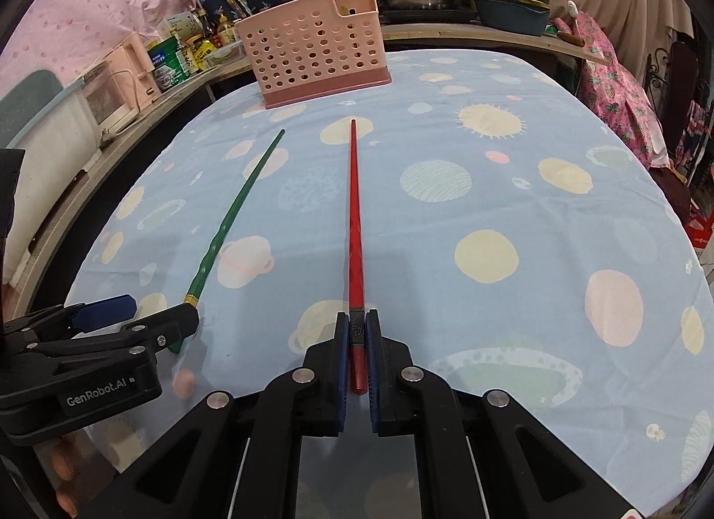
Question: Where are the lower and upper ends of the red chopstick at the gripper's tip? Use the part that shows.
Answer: <359, 394> and <353, 119>

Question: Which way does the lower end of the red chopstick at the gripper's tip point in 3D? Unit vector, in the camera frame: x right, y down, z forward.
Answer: x=0.02, y=0.79, z=-0.61

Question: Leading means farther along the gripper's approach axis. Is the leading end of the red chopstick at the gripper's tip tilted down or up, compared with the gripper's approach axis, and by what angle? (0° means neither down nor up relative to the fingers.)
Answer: 36° up.

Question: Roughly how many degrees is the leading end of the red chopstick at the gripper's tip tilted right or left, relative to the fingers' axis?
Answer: 2° left.

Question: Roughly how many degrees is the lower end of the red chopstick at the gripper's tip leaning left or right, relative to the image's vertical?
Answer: 1° right.

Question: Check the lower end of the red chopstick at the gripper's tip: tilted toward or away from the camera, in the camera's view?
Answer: Toward.

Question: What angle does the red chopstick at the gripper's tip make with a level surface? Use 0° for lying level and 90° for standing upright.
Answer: 1°.

